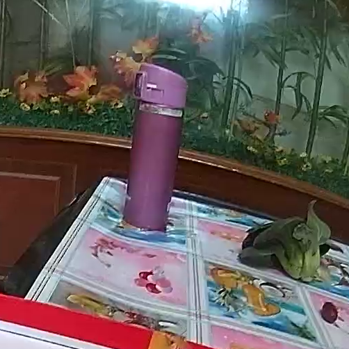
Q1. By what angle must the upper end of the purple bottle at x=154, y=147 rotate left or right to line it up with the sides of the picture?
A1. Turn it 7° left.

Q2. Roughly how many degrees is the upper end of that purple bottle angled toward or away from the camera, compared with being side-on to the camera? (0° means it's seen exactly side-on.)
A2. 10° toward.

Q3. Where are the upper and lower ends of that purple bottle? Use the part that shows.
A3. x=163, y=66 and x=142, y=228

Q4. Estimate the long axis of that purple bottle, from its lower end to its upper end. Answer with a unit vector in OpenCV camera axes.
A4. (0.18, -0.96, -0.22)

